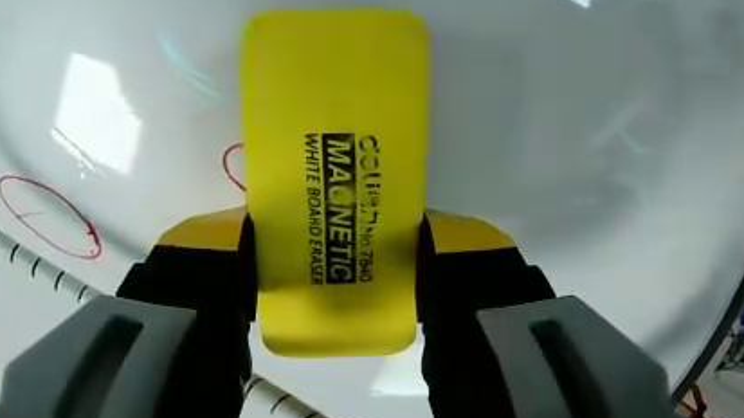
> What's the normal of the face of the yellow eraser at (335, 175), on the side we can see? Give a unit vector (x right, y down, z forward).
(0.12, 0.38, -0.92)
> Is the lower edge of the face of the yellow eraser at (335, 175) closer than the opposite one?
no
